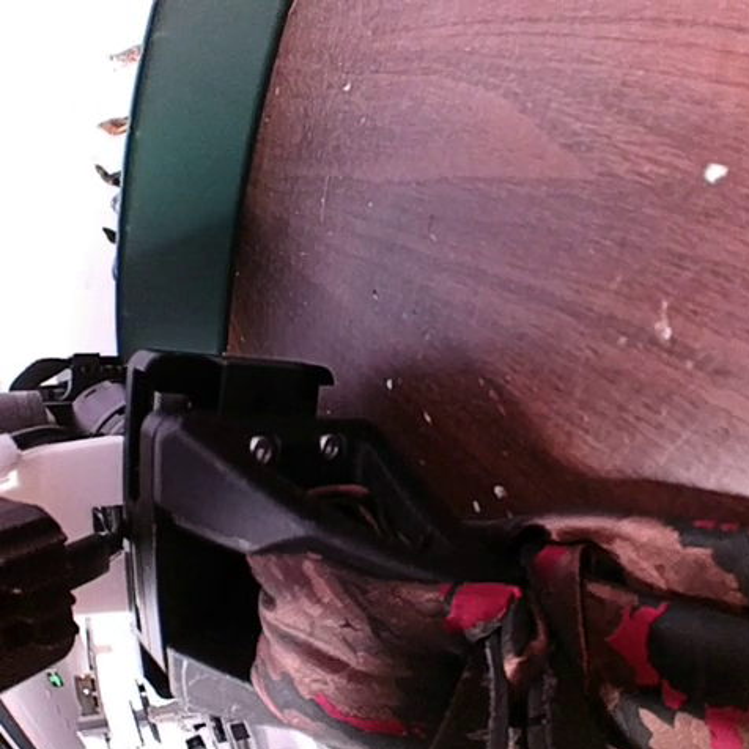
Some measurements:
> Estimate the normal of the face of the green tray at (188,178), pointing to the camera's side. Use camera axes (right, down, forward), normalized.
x=0.47, y=0.53, z=-0.70
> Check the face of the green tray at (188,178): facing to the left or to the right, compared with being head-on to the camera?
to the right
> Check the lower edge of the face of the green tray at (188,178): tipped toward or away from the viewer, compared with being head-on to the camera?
away from the viewer
